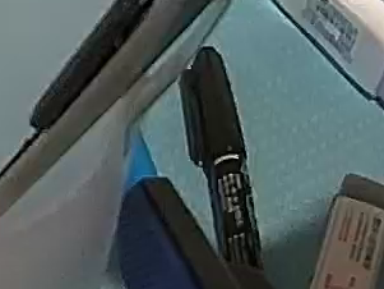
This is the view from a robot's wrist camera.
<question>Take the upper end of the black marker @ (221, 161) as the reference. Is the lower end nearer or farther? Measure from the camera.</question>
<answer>nearer</answer>
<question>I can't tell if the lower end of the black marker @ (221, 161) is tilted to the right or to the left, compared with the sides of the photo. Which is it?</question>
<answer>to the right</answer>
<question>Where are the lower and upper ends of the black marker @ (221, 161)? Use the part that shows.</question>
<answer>(245, 272) and (193, 50)</answer>
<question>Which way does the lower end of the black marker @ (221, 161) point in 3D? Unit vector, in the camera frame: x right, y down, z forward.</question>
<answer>x=0.17, y=0.73, z=-0.66</answer>
